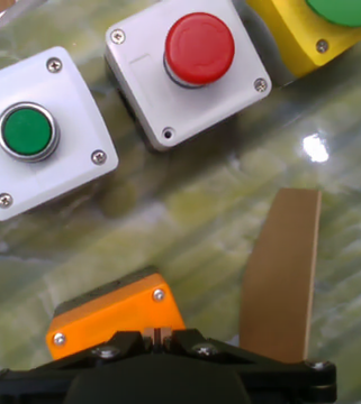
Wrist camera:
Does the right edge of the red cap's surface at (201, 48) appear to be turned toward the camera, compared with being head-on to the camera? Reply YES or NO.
NO
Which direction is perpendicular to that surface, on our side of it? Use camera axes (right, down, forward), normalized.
[0.12, 0.04, -0.99]
